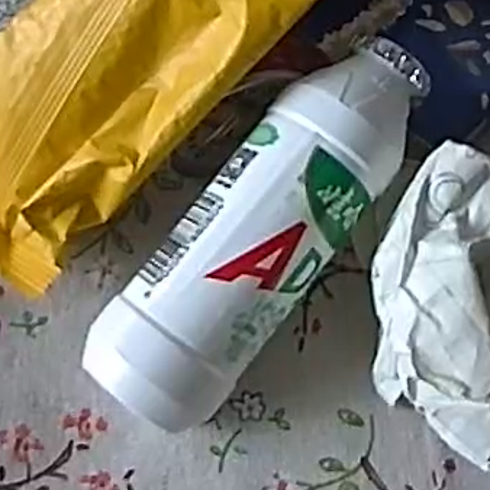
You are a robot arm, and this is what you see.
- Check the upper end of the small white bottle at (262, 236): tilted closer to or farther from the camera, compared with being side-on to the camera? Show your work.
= Ends: upper (398, 63); lower (122, 403)
Axis, lower to upper (right, down, forward): [0.62, -0.77, 0.12]
Result: Farther from the camera
